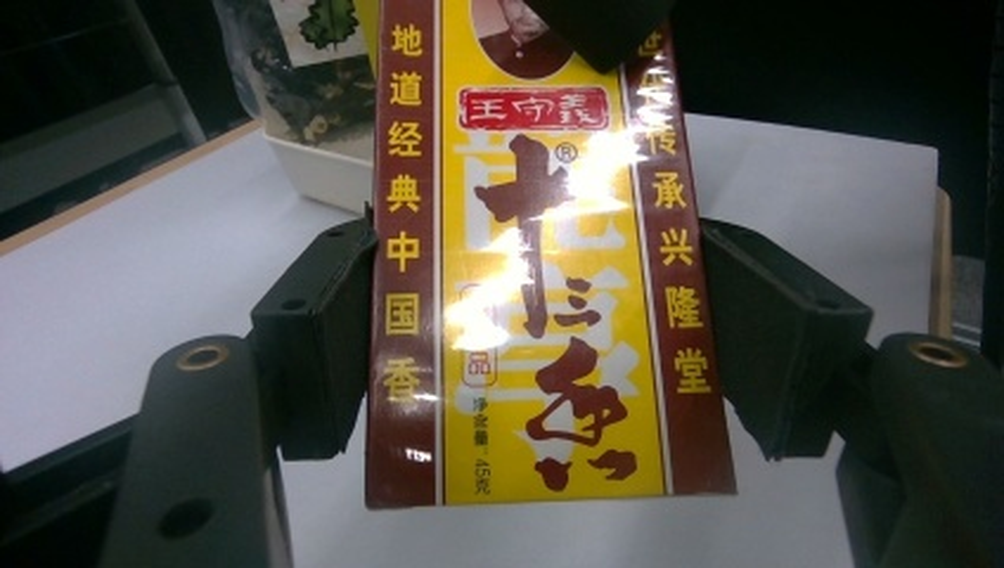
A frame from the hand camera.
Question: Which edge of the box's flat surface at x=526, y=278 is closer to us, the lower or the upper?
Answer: The lower edge.

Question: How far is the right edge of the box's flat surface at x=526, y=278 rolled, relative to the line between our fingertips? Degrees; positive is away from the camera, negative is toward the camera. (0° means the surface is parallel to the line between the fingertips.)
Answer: 3

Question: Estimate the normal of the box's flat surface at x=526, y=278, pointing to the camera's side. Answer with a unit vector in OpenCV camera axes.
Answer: (0.06, -0.29, -0.96)

